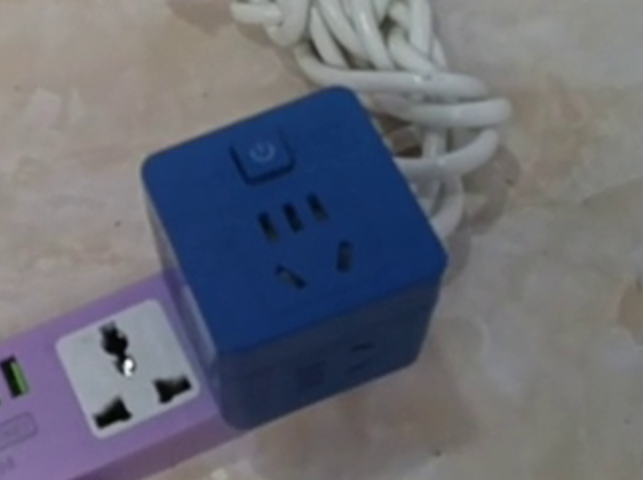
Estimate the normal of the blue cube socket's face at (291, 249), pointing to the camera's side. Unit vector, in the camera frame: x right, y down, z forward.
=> (0.04, -0.46, -0.89)
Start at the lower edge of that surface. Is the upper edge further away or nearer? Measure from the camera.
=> further away
